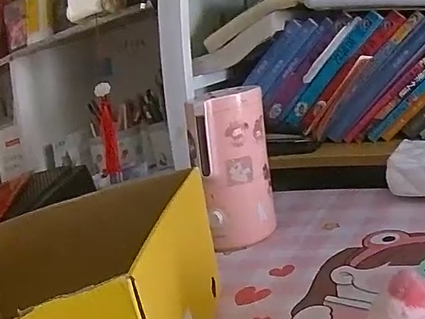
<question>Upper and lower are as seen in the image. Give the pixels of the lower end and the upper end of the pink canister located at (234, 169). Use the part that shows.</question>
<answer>(249, 247) and (223, 91)</answer>
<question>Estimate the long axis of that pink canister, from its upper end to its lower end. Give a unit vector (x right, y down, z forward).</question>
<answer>x=0.22, y=0.95, z=0.20</answer>
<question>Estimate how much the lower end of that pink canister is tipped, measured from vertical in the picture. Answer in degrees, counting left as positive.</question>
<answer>-10</answer>
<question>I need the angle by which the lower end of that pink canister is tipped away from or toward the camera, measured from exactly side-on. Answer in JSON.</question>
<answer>{"direction": "away", "degrees": 14}</answer>
